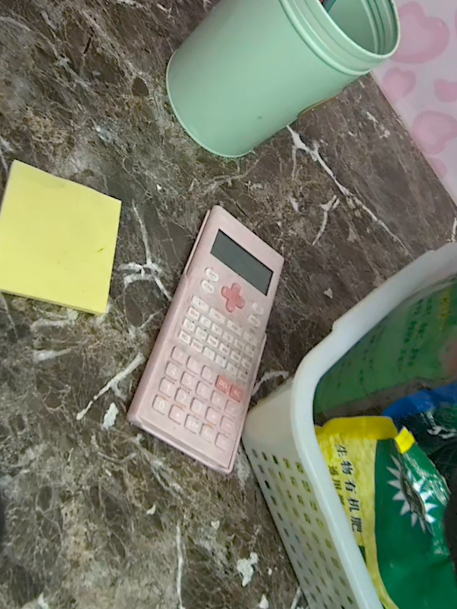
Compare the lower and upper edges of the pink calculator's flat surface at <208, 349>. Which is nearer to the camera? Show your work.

Normal (right, down, forward): x=0.60, y=-0.19, z=-0.78
Result: Lower

